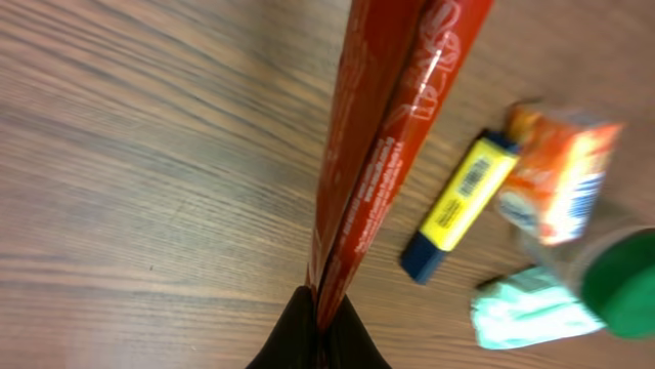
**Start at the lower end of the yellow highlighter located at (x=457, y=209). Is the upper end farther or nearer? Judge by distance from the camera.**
Nearer.

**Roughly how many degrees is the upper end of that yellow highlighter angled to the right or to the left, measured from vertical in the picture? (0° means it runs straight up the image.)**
To the right by 35 degrees.

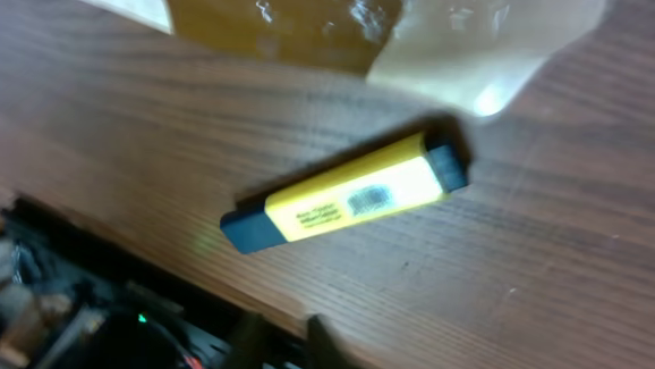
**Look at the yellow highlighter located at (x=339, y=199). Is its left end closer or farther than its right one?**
Farther.

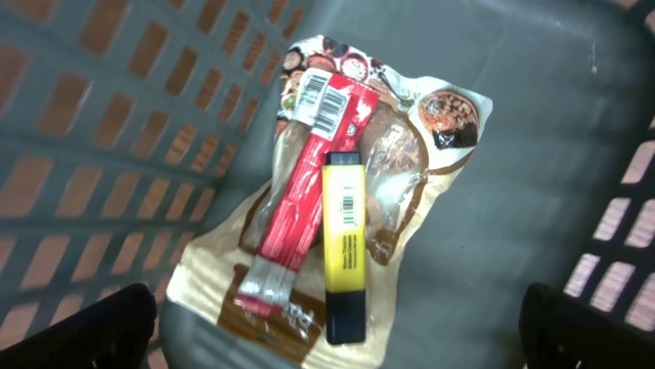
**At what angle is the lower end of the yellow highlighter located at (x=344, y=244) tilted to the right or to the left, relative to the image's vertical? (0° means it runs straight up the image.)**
To the right by 1 degree.

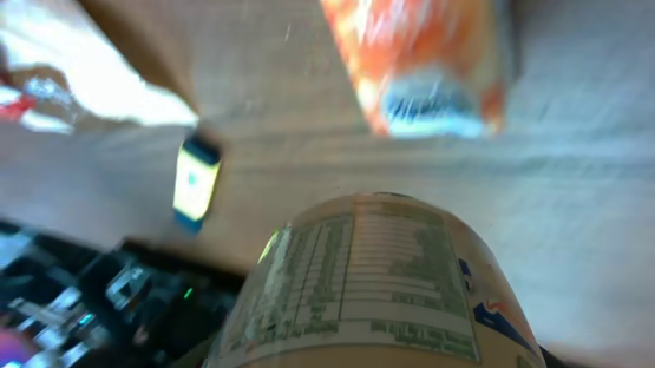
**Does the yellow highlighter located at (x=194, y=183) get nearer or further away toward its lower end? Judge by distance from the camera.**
Further away.

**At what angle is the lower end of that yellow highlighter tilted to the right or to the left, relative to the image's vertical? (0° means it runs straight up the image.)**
To the left by 7 degrees.

